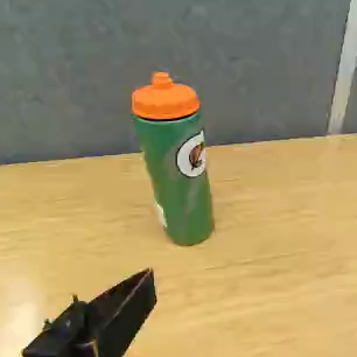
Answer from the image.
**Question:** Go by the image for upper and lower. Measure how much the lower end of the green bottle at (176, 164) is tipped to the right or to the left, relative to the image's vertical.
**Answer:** 10 degrees to the right

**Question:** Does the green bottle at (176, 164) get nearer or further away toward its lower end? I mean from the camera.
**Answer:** Further away

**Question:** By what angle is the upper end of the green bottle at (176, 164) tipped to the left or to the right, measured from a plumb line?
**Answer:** 1 degree to the right

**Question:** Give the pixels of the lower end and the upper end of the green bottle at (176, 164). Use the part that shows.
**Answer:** (191, 244) and (159, 72)

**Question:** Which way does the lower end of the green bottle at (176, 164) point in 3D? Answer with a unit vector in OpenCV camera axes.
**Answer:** (0.14, 0.86, 0.50)

